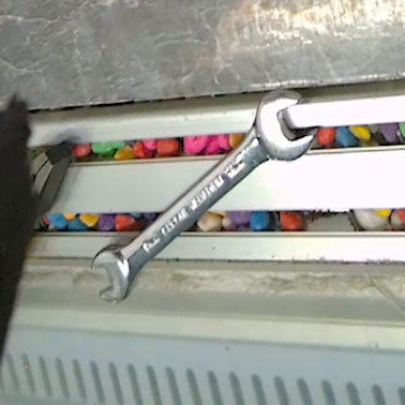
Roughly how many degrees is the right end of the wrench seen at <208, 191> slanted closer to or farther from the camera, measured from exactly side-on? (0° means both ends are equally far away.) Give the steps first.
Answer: Ends: right <304, 106>; left <98, 288>
Axis, left to right (right, down, forward): x=0.59, y=-0.41, z=-0.70
Result: closer by 45°
